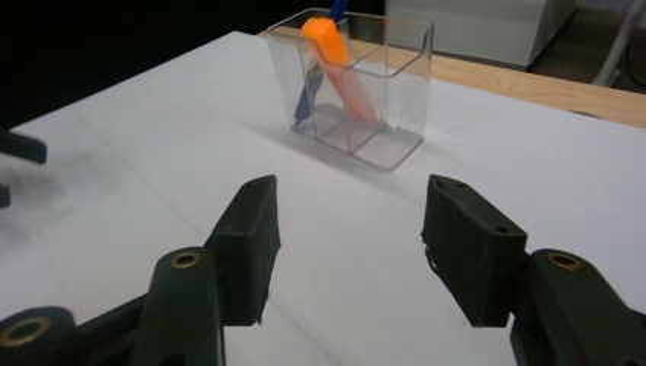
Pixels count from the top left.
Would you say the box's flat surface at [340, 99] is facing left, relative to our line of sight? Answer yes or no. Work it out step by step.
Normal (right, down, forward): [-0.67, 0.59, -0.45]
Result: yes
